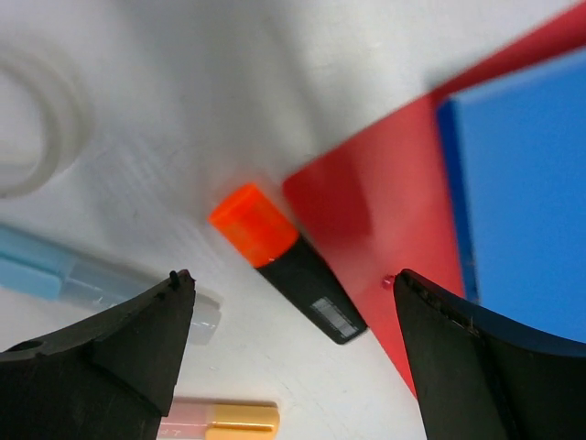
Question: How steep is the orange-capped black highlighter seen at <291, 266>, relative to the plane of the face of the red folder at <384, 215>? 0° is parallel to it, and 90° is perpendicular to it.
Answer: 3°

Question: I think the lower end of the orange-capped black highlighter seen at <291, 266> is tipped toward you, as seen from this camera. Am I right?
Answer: nope

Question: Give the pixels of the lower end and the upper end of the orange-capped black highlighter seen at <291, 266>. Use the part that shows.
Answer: <357, 339> and <228, 195>

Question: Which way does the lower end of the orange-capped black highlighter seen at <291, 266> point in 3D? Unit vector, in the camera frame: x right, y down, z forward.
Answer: (0.58, 0.70, 0.42)

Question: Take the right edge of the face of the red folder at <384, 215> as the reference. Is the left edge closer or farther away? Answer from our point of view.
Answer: closer

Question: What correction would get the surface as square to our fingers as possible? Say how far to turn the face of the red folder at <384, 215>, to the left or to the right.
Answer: turn it 5° left

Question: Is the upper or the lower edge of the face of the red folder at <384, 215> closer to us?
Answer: upper

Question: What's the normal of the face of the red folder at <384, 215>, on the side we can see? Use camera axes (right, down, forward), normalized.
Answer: (0.08, 0.40, -0.91)

